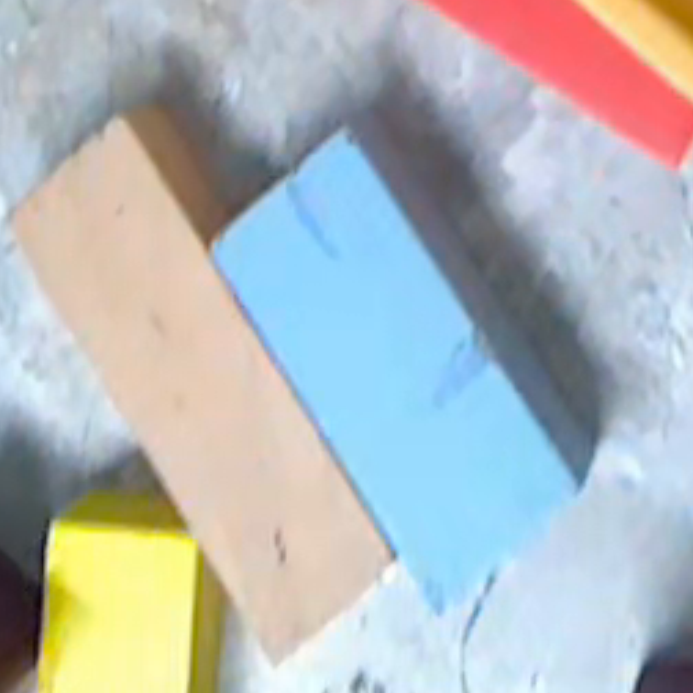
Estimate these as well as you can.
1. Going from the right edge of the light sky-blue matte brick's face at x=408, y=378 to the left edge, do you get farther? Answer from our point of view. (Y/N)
Y
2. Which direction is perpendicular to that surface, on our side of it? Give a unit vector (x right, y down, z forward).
x=-0.28, y=0.26, z=-0.93
